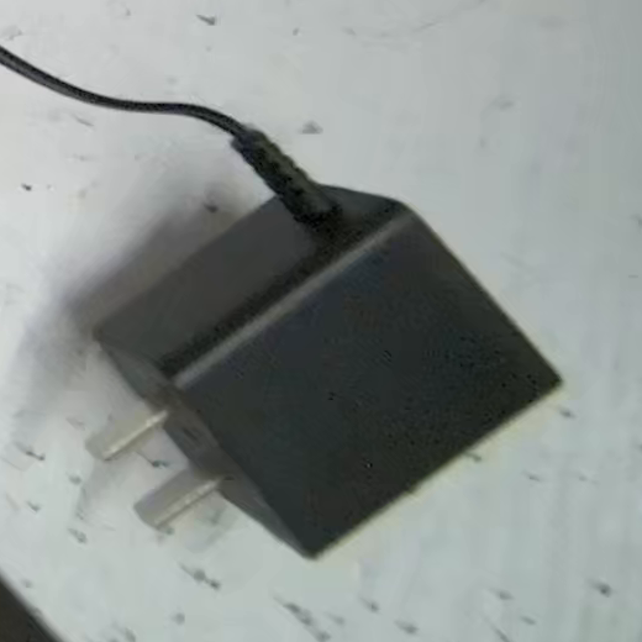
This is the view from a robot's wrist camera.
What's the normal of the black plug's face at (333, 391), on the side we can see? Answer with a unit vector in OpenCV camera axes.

[0.52, 0.20, -0.83]

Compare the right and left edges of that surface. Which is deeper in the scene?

right

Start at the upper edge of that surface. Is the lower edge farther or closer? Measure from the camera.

farther

